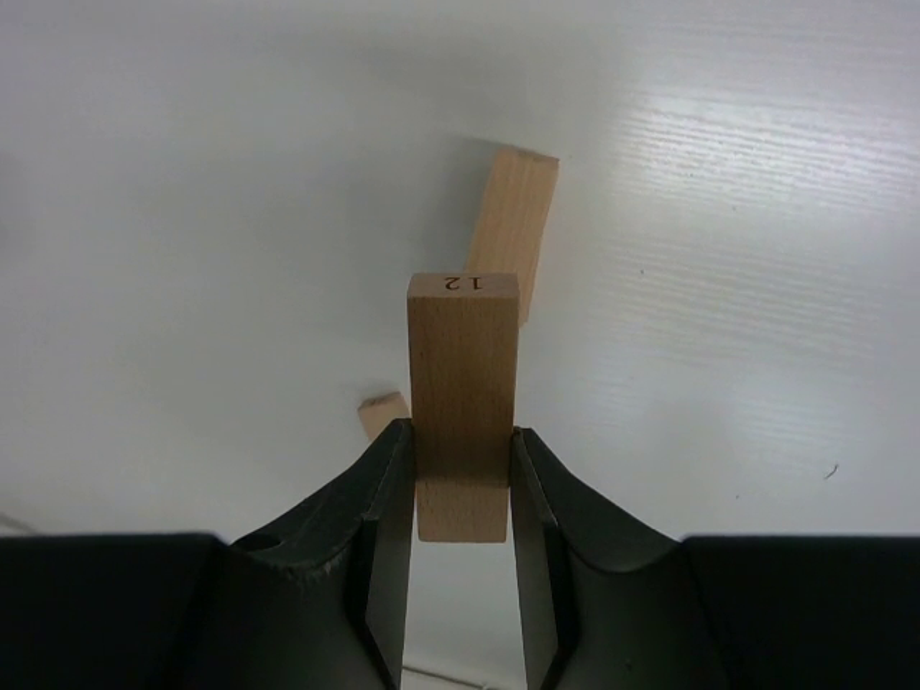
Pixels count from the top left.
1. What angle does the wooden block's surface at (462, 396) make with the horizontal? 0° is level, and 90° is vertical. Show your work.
Normal (right, down, forward): (0.00, 0.42, -0.91)
Up: (-0.20, 0.36, -0.91)
Result: 12°
